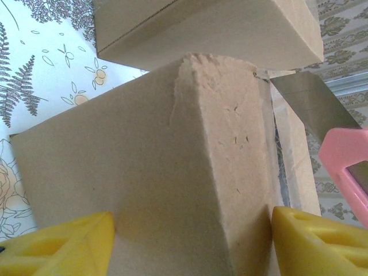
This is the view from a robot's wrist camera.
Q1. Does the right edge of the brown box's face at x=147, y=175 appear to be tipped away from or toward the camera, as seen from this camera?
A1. toward the camera

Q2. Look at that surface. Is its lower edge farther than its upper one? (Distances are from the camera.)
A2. yes

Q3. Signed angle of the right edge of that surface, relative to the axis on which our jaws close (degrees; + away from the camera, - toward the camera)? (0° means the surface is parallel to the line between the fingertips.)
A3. -36

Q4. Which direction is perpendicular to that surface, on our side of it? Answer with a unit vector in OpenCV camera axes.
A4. [-0.60, 0.18, -0.78]

